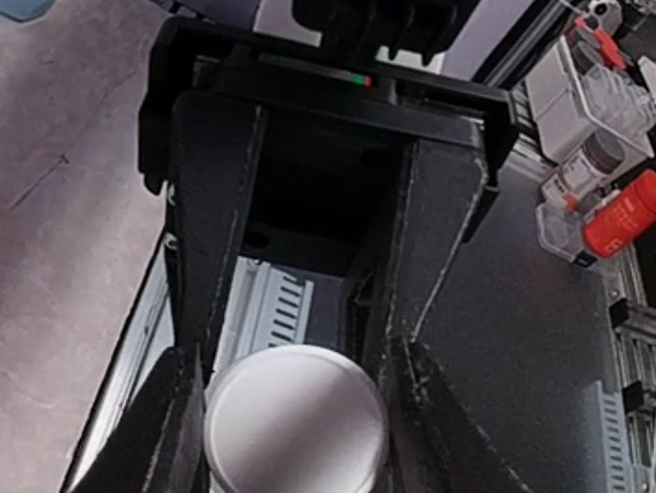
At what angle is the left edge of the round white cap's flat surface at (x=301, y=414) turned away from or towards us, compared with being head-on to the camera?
5 degrees towards
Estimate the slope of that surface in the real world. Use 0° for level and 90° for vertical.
26 degrees
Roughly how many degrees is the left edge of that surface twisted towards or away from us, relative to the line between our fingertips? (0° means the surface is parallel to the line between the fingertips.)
4 degrees towards
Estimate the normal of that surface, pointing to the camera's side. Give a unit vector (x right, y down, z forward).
x=0.12, y=-0.35, z=-0.93
